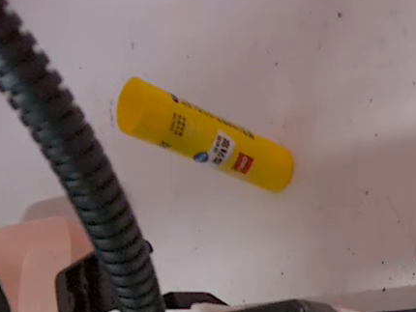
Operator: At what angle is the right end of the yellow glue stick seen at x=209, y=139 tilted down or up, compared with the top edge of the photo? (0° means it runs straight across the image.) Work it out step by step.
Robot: Ends: right x=293, y=176; left x=117, y=98
Result: down by 24 degrees
